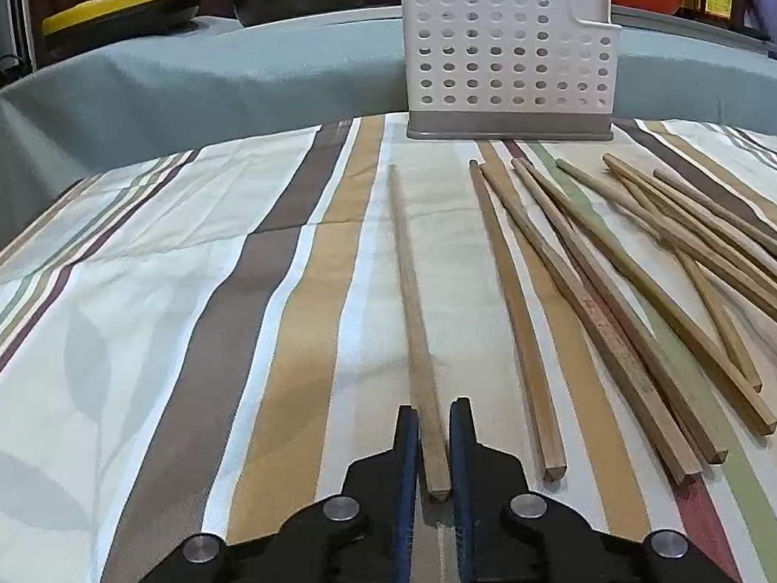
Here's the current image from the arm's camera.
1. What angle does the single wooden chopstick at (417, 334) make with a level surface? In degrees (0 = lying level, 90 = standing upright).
1°
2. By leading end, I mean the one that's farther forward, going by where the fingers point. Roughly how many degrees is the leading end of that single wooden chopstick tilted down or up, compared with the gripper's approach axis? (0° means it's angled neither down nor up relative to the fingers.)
Up by 21°
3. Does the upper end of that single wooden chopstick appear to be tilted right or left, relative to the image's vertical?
Left
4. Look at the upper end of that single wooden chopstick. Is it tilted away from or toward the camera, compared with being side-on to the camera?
Away
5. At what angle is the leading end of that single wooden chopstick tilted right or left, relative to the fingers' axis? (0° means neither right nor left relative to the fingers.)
Left by 7°
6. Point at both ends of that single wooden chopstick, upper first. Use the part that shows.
(391, 166) and (444, 502)
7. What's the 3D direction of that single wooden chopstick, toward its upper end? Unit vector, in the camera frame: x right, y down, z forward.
[-0.05, -0.56, 0.83]
